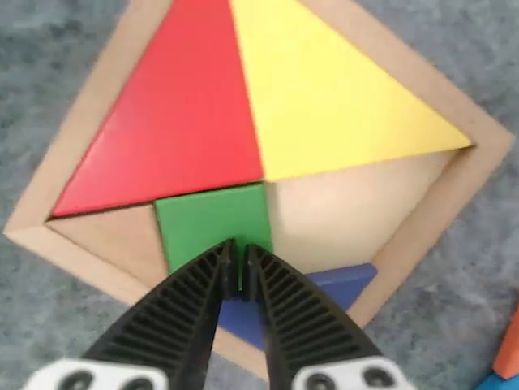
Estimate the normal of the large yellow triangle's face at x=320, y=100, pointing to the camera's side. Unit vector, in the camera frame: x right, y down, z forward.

[0.07, 0.22, -0.97]

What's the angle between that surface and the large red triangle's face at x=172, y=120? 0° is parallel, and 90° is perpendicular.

1 degree

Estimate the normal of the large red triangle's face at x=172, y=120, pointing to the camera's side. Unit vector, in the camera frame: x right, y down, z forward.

[0.05, 0.21, -0.98]

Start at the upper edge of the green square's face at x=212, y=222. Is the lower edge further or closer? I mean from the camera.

further

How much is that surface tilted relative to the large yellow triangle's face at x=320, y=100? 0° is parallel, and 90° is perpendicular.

1 degree

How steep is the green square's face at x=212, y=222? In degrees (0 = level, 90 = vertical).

1 degree

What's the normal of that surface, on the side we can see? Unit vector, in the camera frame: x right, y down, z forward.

[0.07, 0.24, -0.97]

